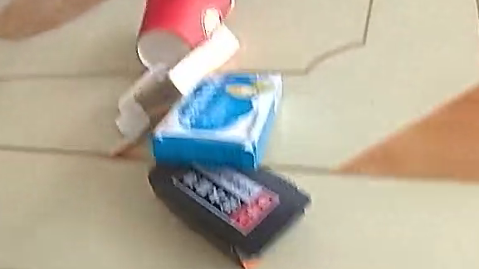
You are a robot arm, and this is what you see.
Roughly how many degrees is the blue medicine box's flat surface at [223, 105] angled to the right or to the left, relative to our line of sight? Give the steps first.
Normal (right, down, forward): [0.02, -0.88, -0.47]
Result: right by 1°

